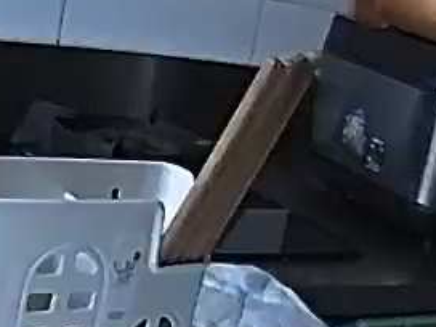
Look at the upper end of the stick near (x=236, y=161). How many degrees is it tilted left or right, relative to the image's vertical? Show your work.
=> Ends: upper (x=299, y=52); lower (x=170, y=270)
Result: 31 degrees right
